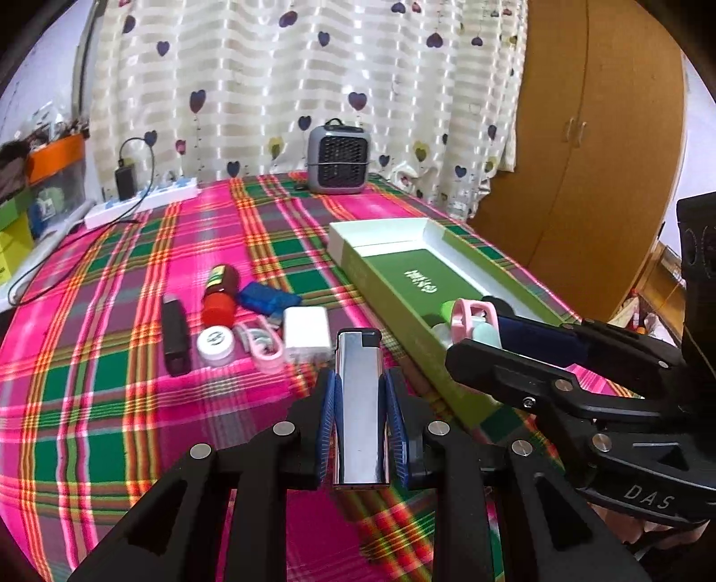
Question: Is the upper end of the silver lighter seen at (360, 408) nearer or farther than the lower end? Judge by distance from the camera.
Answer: Farther.

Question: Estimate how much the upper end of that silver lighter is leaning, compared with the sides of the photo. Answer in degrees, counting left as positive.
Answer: 2

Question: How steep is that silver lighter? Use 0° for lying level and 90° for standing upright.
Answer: 3 degrees.

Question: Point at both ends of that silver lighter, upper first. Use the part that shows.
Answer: (357, 328) and (362, 488)

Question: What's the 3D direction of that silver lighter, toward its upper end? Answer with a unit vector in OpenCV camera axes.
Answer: [-0.03, -0.65, 0.76]

